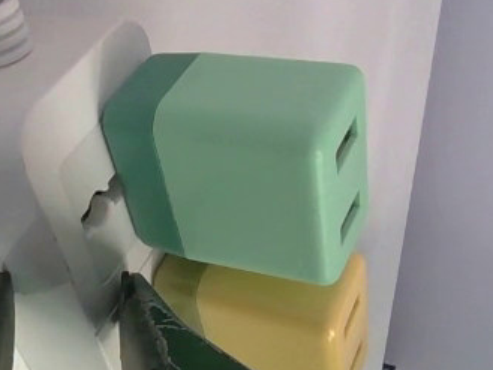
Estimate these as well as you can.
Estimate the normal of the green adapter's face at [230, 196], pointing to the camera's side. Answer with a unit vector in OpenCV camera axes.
[-0.34, 0.59, -0.73]
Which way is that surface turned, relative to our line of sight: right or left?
left
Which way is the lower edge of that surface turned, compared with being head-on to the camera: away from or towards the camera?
away
